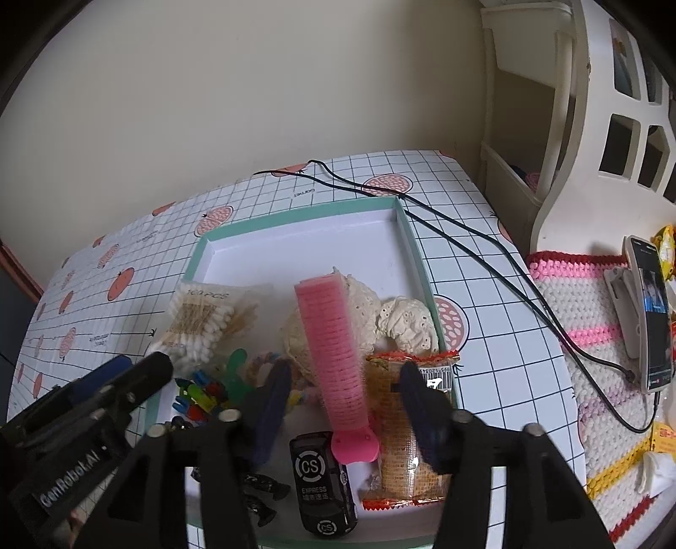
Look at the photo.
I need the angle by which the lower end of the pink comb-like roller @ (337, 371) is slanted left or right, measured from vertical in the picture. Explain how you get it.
Ends: lower (358, 464); upper (318, 276)
Result: right by 12 degrees
